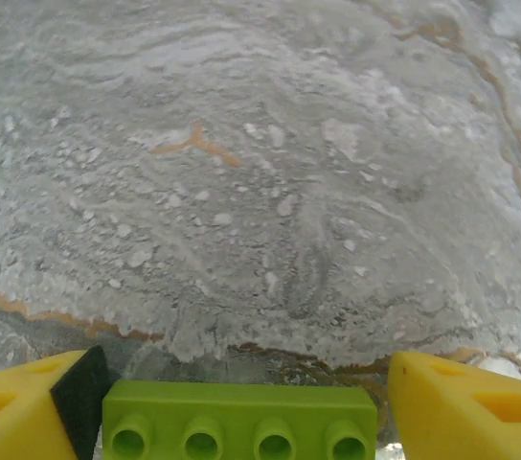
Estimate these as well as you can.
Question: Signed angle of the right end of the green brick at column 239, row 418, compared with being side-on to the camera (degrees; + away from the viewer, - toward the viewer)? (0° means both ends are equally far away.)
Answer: -3

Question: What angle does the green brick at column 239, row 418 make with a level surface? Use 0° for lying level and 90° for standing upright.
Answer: 2°

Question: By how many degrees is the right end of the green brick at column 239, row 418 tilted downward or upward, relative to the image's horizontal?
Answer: 2° down

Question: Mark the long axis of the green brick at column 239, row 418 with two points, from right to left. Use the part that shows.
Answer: column 378, row 422 and column 101, row 413

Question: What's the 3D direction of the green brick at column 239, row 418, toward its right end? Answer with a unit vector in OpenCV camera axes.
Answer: (1.00, 0.01, 0.01)

